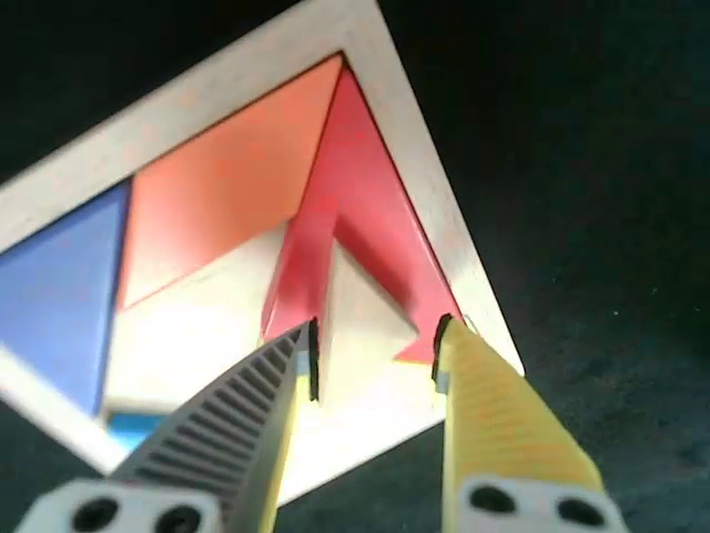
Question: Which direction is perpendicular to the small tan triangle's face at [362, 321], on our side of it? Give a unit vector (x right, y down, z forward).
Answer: [0.18, 0.42, -0.89]

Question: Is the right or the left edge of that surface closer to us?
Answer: left

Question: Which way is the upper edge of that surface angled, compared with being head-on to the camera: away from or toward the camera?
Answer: toward

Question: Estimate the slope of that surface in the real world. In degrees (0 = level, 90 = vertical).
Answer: 4°

